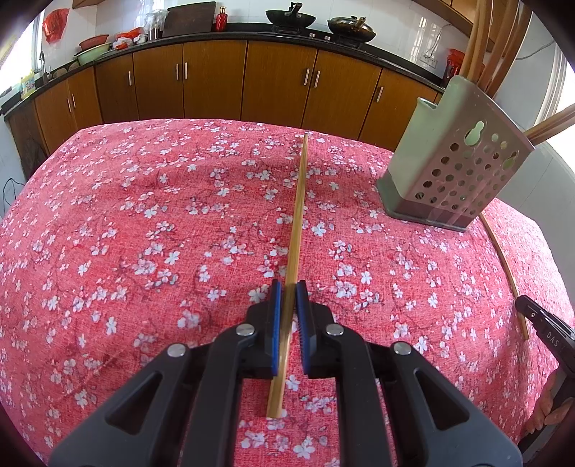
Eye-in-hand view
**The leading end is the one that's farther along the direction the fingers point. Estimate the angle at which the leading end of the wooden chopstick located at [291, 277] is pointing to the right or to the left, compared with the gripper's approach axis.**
8 degrees right.

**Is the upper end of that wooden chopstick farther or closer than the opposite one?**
Farther.

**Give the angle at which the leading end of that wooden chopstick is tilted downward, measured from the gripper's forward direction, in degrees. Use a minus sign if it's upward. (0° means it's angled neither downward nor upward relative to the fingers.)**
-37

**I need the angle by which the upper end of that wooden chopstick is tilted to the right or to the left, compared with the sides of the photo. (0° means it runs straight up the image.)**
6 degrees right.

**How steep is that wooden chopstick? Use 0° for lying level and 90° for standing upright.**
1 degree.

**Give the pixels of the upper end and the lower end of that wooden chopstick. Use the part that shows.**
[305, 134] and [275, 418]

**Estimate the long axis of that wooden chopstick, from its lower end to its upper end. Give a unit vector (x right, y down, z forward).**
(0.10, -0.78, 0.61)

